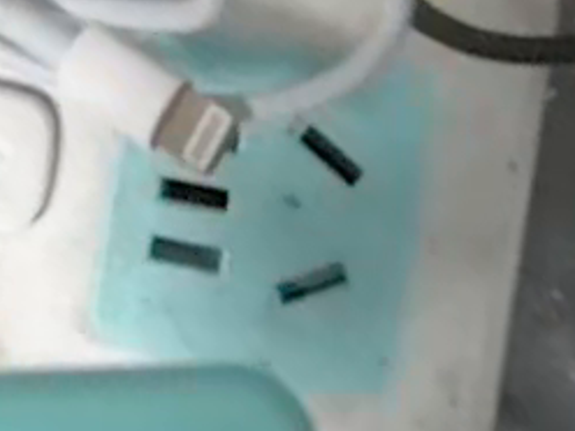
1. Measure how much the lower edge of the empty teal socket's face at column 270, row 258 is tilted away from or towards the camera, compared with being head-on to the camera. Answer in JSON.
{"direction": "away", "degrees": 12}
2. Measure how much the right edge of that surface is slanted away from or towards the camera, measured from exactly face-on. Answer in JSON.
{"direction": "towards", "degrees": 3}
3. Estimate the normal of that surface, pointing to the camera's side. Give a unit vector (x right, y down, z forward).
x=-0.04, y=0.19, z=-0.98
